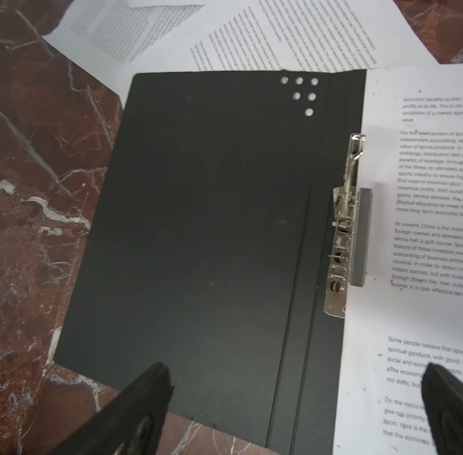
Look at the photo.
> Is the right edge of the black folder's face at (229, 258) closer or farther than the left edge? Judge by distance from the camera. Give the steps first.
Normal (right, down, forward): (-0.45, -0.19, -0.87)
Result: Closer
